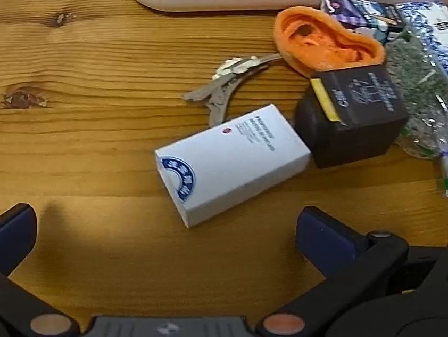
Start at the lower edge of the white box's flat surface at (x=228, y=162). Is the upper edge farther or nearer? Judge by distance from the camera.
Farther
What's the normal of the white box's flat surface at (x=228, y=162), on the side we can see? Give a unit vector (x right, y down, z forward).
x=0.08, y=-0.46, z=-0.89
